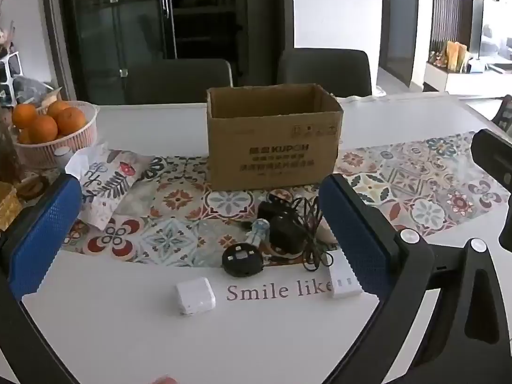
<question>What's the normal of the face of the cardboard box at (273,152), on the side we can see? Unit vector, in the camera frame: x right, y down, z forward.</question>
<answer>x=0.10, y=0.67, z=-0.74</answer>
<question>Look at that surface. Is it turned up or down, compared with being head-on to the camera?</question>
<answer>Down</answer>
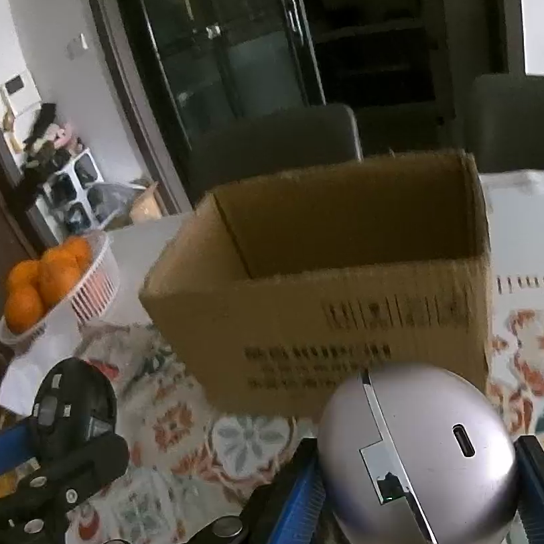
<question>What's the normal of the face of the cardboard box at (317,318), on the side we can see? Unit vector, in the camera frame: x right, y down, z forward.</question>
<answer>x=-0.30, y=0.64, z=-0.70</answer>
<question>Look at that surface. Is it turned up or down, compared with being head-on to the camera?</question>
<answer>Down</answer>
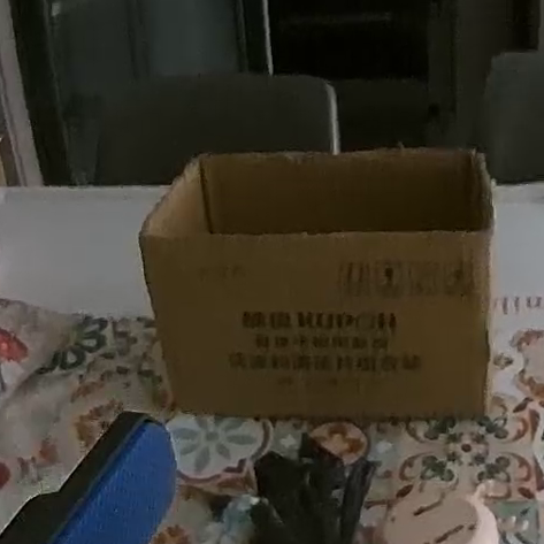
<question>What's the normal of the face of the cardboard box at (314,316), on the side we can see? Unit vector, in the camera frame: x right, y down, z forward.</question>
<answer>x=-0.22, y=0.52, z=-0.82</answer>
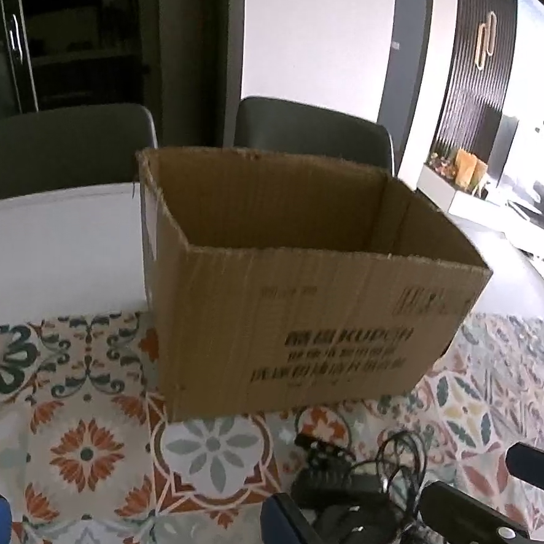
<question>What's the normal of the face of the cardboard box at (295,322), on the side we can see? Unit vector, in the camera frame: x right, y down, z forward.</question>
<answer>x=0.31, y=0.62, z=-0.72</answer>
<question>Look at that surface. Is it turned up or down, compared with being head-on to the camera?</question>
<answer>Down</answer>
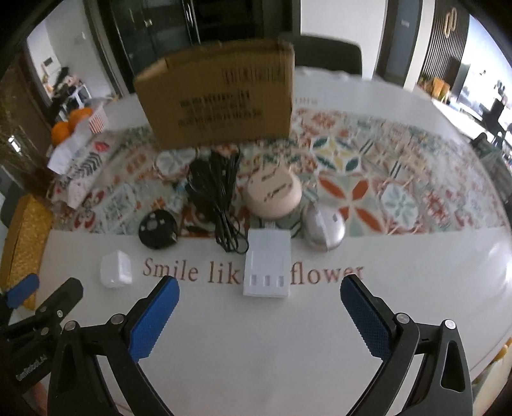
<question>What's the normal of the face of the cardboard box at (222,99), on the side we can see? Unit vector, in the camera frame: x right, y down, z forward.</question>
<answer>x=-0.01, y=0.86, z=-0.51</answer>
